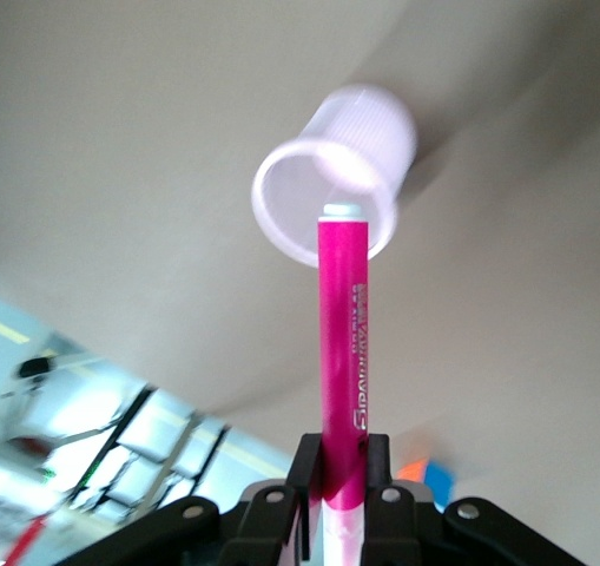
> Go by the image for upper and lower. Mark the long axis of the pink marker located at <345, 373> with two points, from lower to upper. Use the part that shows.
<345, 565> and <345, 204>
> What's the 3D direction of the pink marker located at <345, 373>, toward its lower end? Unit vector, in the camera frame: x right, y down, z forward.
x=0.01, y=0.99, z=0.16
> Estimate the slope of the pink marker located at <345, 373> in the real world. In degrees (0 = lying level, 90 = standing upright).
34°.
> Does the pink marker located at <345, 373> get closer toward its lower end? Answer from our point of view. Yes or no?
No.
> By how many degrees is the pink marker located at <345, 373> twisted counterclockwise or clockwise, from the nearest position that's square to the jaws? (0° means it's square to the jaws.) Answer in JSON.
{"direction": "clockwise", "degrees": 2}
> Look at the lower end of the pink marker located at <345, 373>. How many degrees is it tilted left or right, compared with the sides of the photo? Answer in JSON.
{"direction": "none", "degrees": 0}
